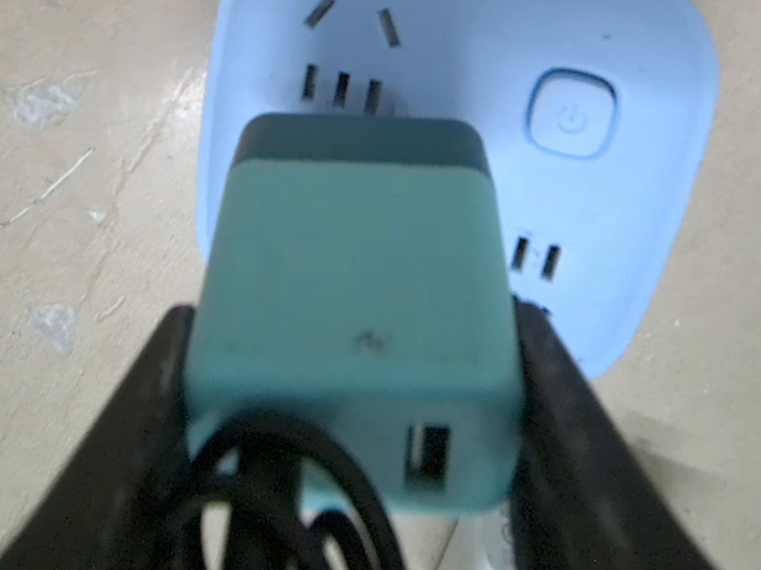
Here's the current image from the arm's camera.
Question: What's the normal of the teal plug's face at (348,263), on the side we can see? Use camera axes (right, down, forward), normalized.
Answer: x=0.03, y=-0.60, z=-0.80

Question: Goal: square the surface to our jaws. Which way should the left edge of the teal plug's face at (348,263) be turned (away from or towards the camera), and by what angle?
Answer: 0°

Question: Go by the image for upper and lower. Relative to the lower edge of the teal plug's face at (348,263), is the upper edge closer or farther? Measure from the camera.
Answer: farther

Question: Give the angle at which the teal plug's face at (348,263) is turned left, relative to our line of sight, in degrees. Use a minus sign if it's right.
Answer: 0

